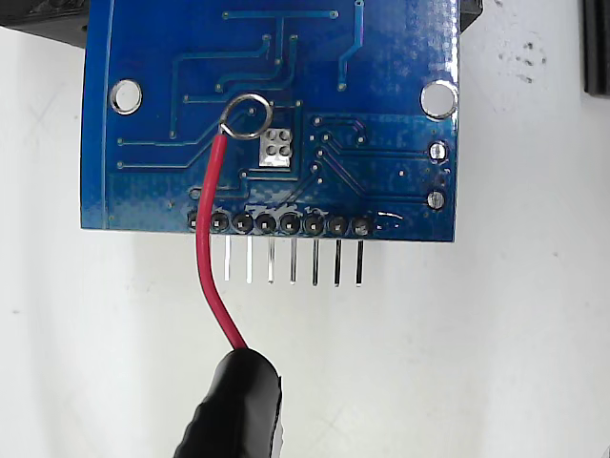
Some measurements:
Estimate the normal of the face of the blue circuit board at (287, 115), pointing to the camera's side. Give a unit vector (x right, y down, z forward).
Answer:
(-0.05, 0.13, -0.99)
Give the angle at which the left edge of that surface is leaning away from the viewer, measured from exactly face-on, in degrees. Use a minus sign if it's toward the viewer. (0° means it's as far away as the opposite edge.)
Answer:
4
